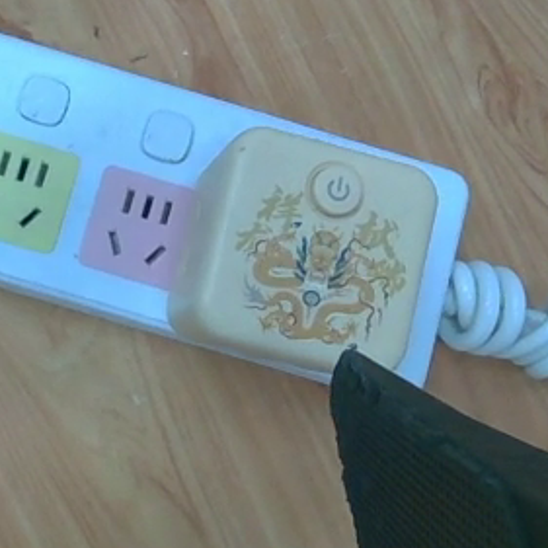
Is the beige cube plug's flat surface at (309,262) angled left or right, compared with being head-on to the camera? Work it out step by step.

Normal (right, down, forward): x=0.25, y=-0.07, z=-0.97
Result: right

